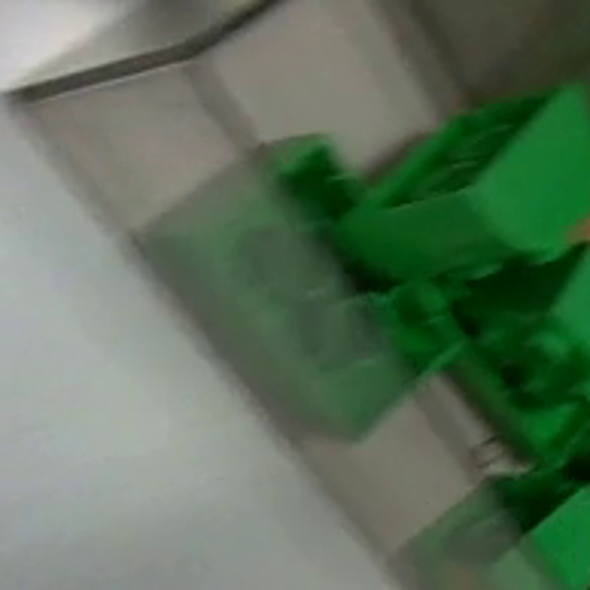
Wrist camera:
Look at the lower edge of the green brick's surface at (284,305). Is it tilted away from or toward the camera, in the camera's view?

Away

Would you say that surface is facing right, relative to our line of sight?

No

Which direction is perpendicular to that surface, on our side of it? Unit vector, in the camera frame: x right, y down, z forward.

(-0.70, 0.63, -0.34)

